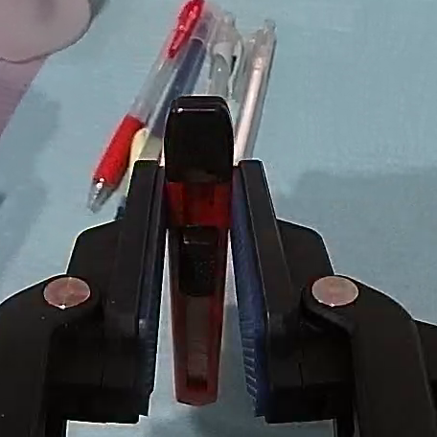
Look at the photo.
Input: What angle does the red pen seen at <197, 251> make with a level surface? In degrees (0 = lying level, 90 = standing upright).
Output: 57°
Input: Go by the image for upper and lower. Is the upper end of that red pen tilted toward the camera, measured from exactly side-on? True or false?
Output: True
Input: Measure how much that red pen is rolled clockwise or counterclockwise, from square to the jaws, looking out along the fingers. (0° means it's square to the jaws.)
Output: 0°
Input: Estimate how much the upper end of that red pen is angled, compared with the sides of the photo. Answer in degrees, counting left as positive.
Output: 0
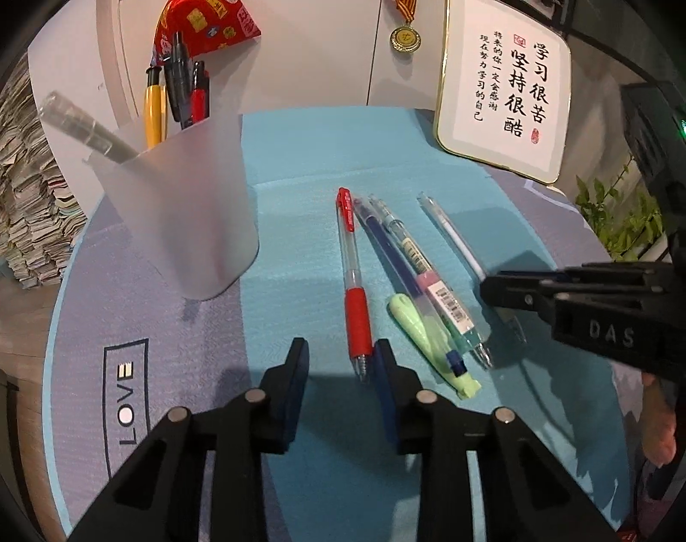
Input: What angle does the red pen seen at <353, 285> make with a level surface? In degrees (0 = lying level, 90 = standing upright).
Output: 3°
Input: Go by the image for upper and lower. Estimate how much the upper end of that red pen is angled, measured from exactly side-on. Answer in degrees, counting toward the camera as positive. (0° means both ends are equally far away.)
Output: -41
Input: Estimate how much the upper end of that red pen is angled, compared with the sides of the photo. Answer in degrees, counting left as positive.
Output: 7
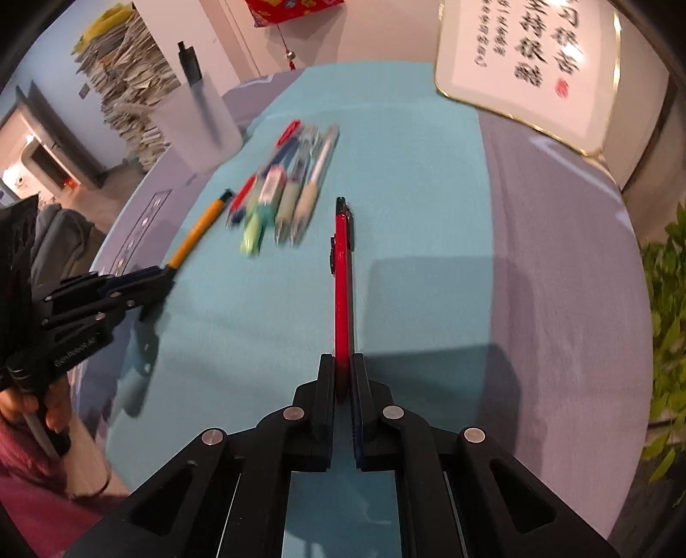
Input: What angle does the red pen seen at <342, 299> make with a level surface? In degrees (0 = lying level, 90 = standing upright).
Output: 2°
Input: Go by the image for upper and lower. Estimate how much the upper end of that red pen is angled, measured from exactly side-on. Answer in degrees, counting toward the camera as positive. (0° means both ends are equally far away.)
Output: -28
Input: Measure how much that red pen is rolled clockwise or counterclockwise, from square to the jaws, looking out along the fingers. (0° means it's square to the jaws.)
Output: Clockwise by 1°
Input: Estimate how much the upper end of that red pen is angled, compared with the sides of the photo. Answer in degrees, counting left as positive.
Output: 0
